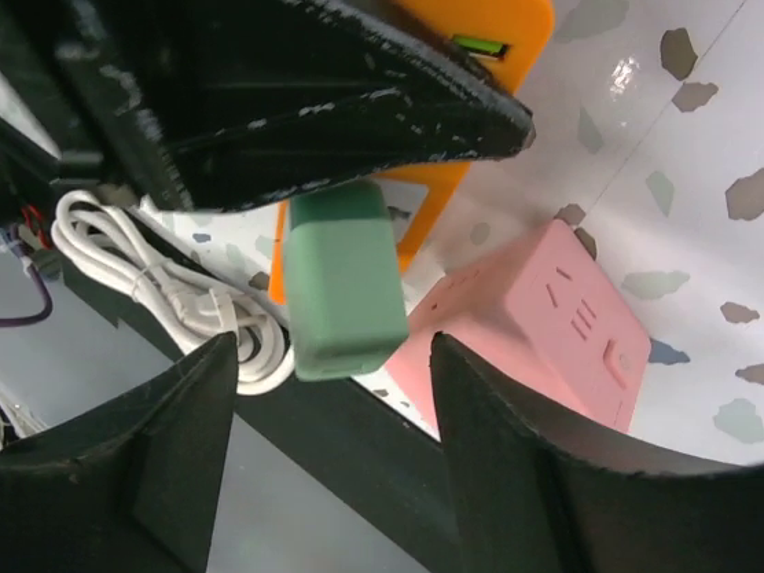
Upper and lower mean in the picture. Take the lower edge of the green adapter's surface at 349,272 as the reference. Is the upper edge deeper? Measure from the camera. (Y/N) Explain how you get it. Normal (right, down, forward): (0.21, -0.24, -0.95)
Result: Y
